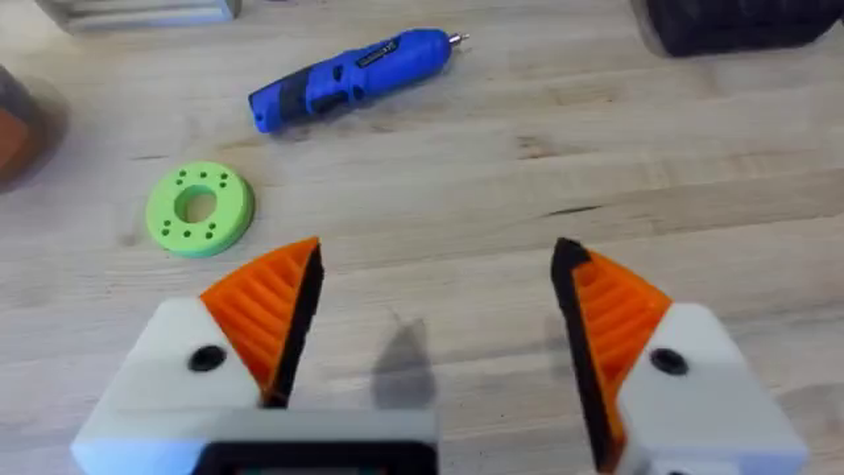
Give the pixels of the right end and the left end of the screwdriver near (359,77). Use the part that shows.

(466,35) and (252,118)

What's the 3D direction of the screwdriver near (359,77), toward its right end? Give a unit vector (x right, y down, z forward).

x=0.92, y=-0.39, z=0.08

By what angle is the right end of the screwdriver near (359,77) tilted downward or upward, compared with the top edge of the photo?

up by 21°

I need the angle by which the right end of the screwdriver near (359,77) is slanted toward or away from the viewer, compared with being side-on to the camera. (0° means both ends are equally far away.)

away by 5°

